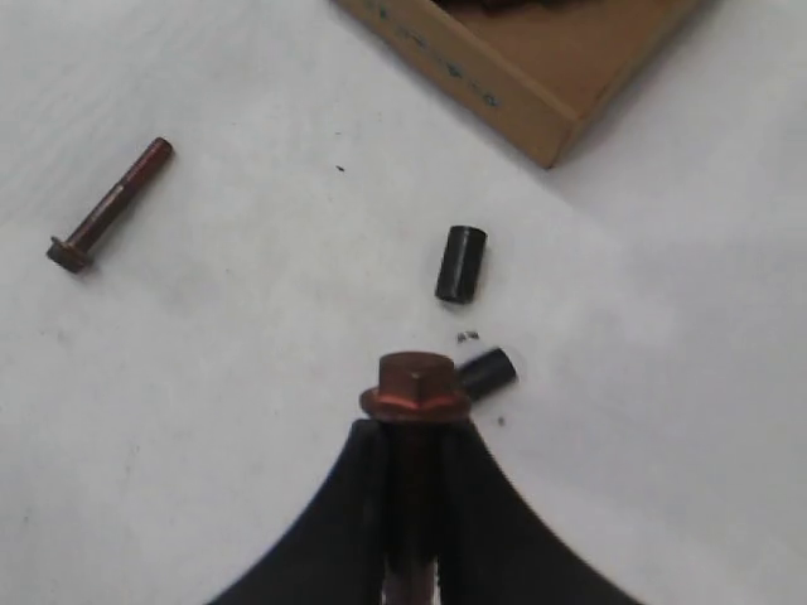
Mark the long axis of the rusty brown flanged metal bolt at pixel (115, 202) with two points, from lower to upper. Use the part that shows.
(60, 265) and (167, 142)
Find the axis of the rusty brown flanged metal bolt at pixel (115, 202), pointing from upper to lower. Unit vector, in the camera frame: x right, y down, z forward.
(-0.55, 0.81, -0.21)
